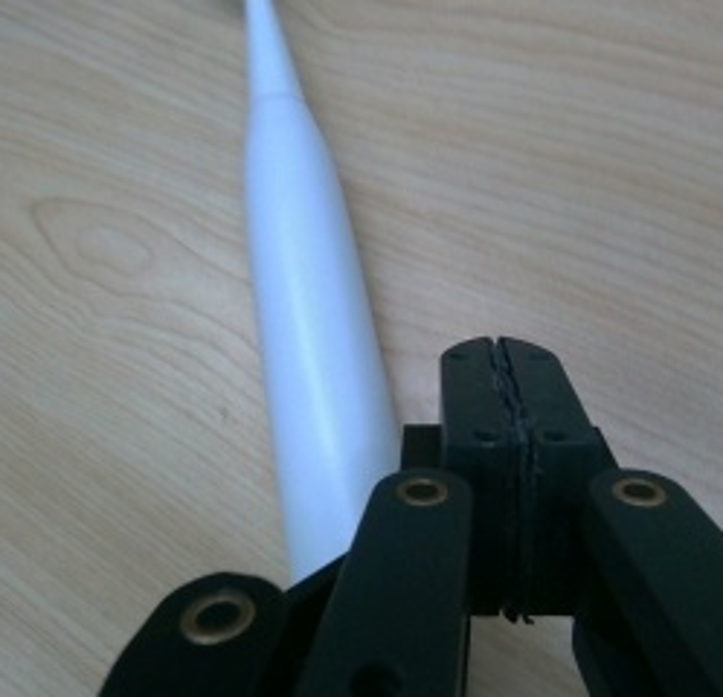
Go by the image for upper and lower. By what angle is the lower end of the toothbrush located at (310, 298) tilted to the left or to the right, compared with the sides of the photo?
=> 9° right
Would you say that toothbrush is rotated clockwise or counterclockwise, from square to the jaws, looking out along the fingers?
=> CCW
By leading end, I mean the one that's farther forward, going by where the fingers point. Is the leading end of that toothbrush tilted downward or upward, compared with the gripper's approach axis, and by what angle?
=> 48° up
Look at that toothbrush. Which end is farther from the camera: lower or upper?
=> Upper
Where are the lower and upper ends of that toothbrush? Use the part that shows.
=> (355, 570) and (261, 1)
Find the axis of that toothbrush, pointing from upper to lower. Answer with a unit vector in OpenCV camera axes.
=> (0.17, 0.89, -0.42)
